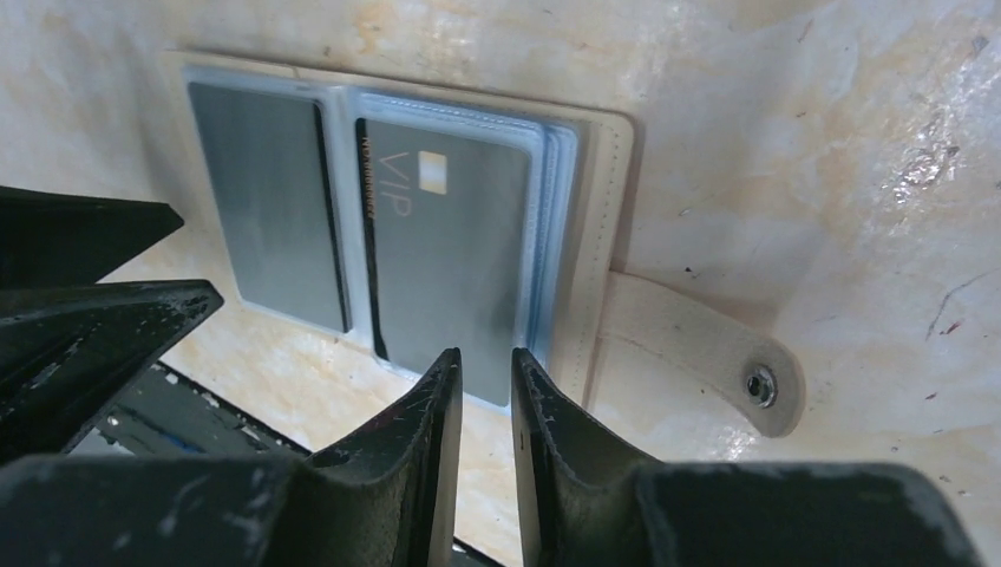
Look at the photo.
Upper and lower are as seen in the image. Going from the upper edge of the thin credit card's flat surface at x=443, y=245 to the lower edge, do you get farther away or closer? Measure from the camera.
Farther away.
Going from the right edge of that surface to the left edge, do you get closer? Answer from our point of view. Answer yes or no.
No.
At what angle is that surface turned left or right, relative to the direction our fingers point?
27 deg left.
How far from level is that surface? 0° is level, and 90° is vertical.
1 deg.
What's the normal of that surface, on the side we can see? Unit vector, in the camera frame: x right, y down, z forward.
x=-0.42, y=0.44, z=-0.79
